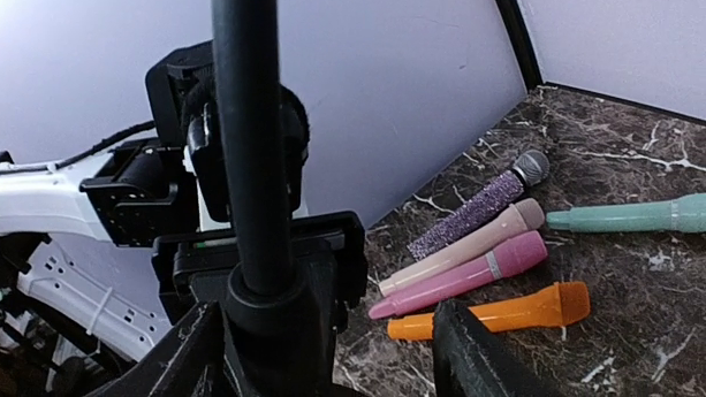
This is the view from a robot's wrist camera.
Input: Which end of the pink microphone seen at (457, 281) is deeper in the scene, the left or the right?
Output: the left end
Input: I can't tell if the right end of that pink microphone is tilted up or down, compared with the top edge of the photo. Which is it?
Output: up
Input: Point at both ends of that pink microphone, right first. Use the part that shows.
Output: (544, 243) and (368, 312)
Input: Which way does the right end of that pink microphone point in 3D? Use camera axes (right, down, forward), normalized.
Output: [0.87, -0.38, -0.31]
